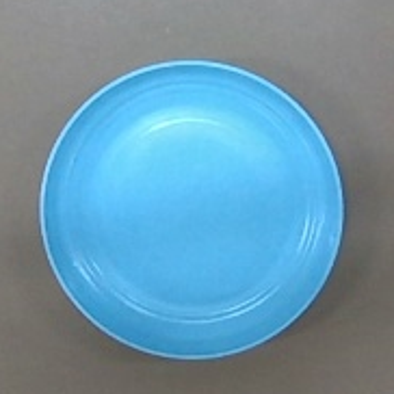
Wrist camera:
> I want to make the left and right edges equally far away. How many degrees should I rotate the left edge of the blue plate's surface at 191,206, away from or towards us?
Turn it towards us by 2°.
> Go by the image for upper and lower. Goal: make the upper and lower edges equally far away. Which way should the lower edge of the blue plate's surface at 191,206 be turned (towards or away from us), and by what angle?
Turn it towards us by 10°.
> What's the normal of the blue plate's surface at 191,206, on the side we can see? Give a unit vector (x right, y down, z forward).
[-0.04, 0.16, -0.99]
